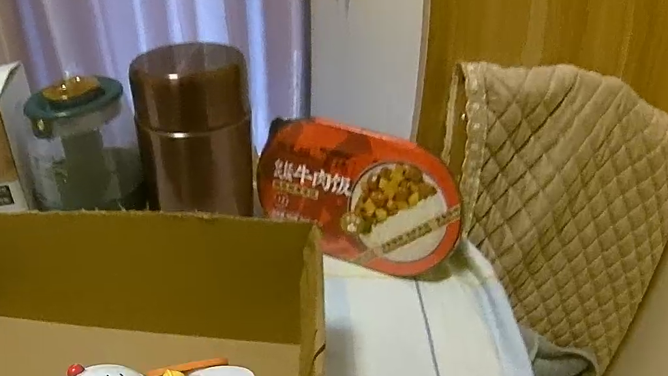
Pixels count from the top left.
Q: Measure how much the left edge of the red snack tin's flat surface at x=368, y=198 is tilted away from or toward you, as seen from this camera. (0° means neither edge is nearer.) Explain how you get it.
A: Normal (right, down, forward): (-0.28, 0.24, -0.93)
Result: Away from me by 13°
